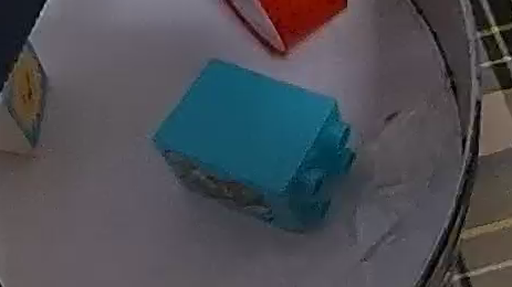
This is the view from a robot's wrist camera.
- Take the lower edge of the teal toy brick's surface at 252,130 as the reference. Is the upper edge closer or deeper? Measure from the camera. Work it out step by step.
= Normal (right, down, forward): (-0.20, -0.39, -0.90)
Result: Deeper
